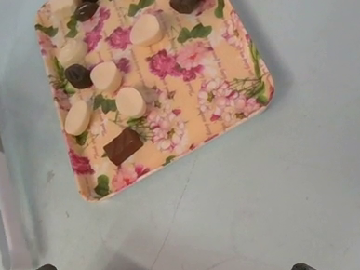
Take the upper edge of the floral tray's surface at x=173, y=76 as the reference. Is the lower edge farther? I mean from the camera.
no

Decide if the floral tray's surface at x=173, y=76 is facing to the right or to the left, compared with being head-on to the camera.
to the left

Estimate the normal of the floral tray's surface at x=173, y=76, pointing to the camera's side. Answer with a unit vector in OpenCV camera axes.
x=-0.40, y=-0.42, z=-0.82

